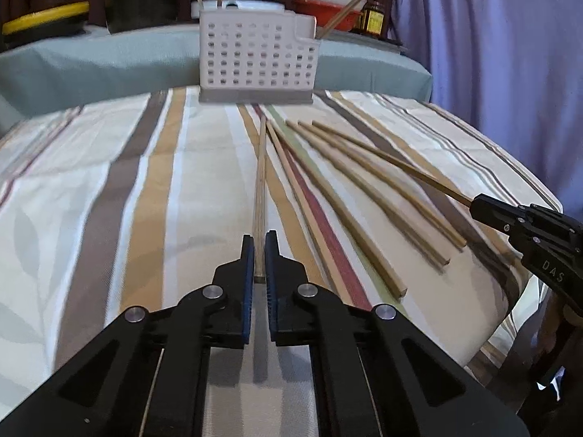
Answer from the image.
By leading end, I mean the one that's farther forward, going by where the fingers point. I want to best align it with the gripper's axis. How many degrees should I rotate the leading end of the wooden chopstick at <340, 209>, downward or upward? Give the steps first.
Ends: upper <272, 125>; lower <403, 296>
Axis, lower to upper (right, down, forward): (-0.37, -0.66, 0.65)
Fingers: (-0.13, -0.41, 0.90)
Result: Turn it down by 20°
